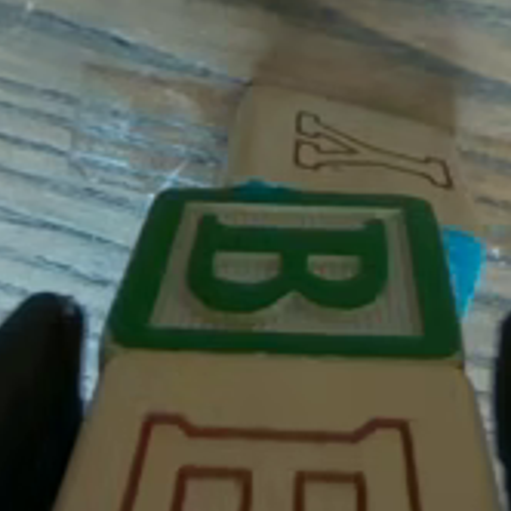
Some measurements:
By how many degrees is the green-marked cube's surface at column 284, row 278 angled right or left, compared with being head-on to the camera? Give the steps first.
Normal (right, down, forward): x=0.01, y=-0.82, z=-0.57
Result: Right by 2 deg.

